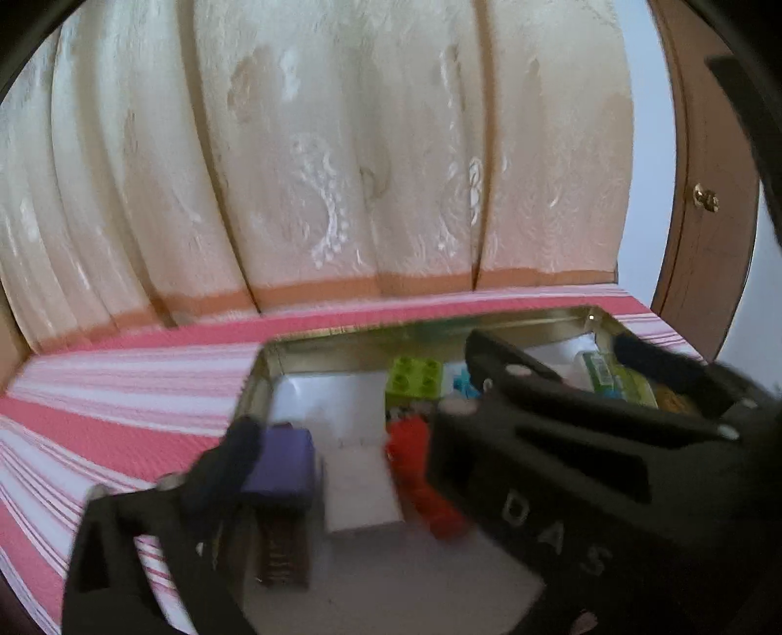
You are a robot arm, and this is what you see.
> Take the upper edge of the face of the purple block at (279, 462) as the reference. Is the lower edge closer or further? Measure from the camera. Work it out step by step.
Normal (right, down, forward): [-0.03, -0.85, -0.53]
Result: closer
